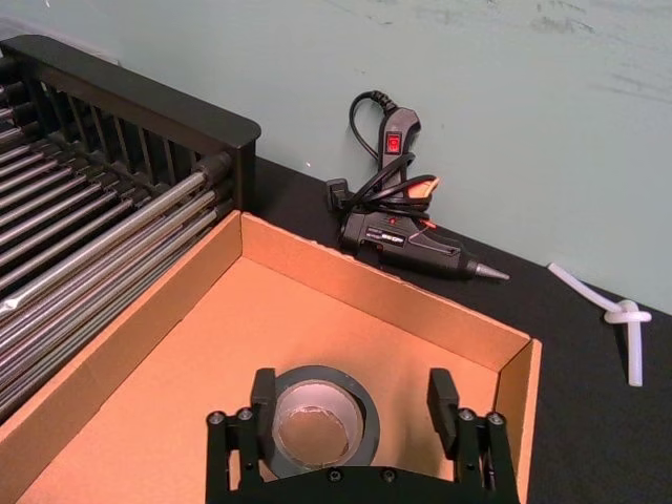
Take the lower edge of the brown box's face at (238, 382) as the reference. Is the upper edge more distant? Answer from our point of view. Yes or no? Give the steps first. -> Normal (right, down, forward): (0.13, -0.71, -0.69)
Result: yes
